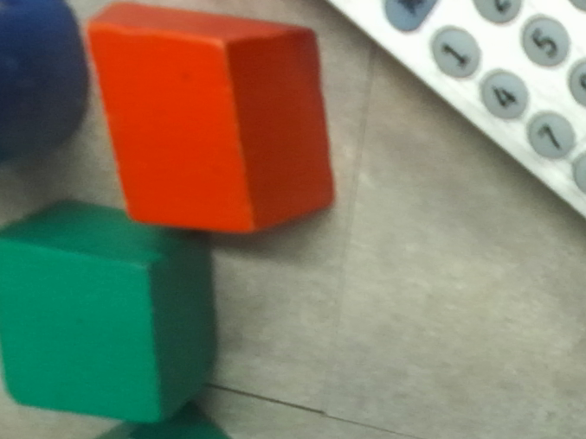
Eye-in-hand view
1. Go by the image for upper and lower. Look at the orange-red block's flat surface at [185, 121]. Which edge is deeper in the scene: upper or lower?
Lower
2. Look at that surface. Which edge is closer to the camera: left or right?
Right
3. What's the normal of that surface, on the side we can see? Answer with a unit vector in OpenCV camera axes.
[-0.32, 0.32, -0.89]
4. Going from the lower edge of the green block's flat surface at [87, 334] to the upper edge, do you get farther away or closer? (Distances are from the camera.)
Closer
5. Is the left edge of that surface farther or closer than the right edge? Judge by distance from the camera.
Farther
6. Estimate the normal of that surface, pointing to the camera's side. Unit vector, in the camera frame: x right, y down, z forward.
[-0.30, 0.30, -0.90]
